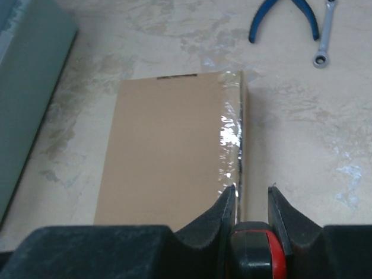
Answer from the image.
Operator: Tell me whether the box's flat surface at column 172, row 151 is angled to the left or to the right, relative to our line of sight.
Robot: to the left
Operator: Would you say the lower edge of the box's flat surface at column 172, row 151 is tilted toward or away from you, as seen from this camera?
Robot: toward me
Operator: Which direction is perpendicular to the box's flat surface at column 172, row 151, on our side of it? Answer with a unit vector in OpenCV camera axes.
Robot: [-0.40, -0.31, -0.86]
